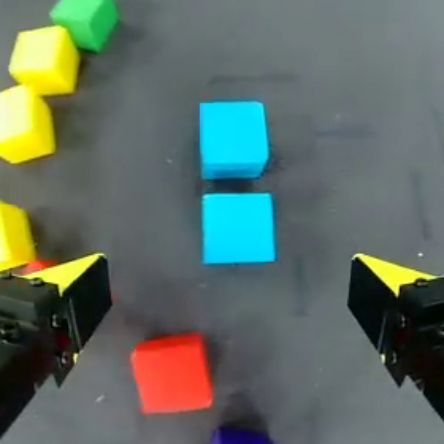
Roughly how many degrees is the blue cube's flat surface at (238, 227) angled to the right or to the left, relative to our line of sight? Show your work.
Normal (right, down, forward): (0.03, -0.10, -0.99)
Result: 5 deg to the right

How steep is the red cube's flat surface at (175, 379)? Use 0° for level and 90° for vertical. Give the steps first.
Normal (right, down, forward): (0.04, -0.15, -0.99)
Up: (0.03, -0.13, -0.99)
Result: 1 deg

